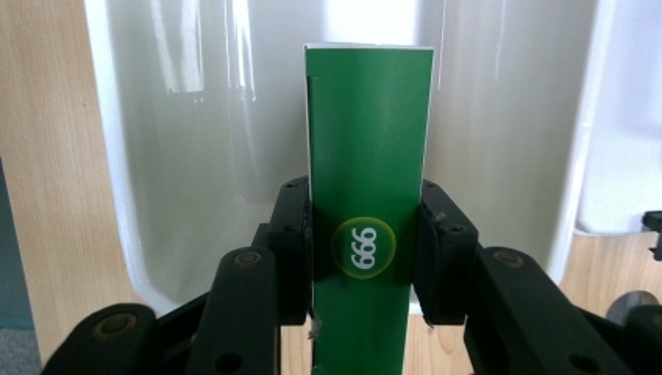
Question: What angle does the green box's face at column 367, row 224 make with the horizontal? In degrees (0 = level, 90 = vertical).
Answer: 2°

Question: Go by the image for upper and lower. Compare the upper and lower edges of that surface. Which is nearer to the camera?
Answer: the upper edge

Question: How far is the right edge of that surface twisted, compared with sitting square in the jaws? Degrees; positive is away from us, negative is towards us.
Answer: 1

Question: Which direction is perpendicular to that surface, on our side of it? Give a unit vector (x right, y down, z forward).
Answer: x=0.02, y=0.28, z=-0.96

